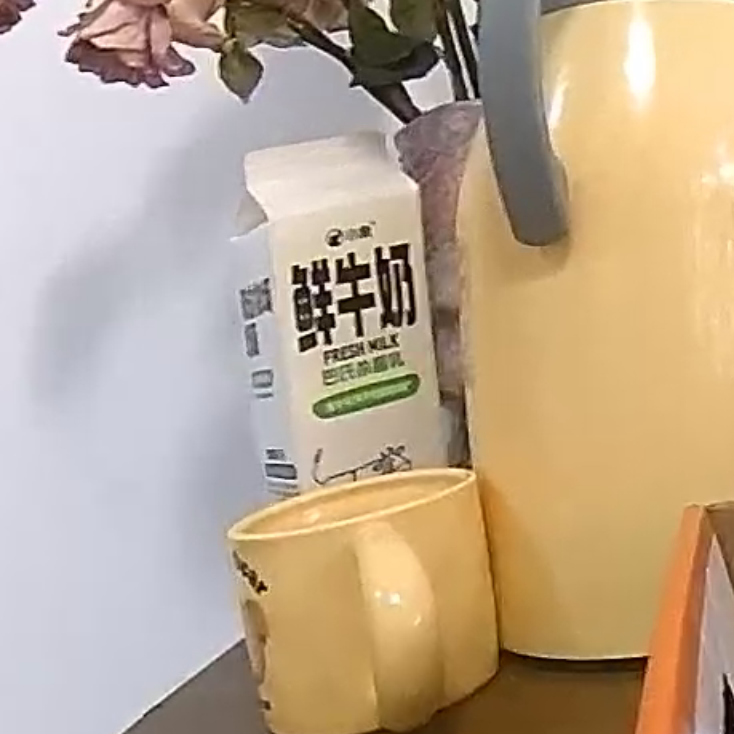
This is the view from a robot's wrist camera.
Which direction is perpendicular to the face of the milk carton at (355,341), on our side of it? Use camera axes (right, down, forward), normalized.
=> [0.28, -0.03, -0.96]
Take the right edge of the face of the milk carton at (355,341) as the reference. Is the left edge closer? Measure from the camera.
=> yes
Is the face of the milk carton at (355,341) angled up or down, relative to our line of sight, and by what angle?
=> 3° up
